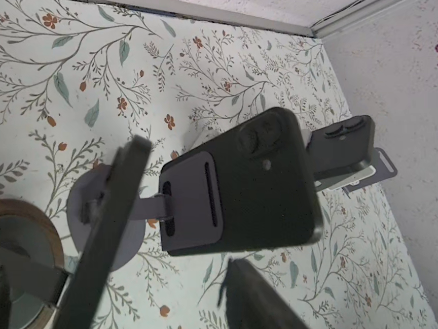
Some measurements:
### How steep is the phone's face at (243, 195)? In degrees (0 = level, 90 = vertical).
79°

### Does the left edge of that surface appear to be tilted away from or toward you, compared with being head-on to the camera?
Away from me

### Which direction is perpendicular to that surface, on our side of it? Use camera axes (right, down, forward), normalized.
x=-0.76, y=-0.07, z=-0.65

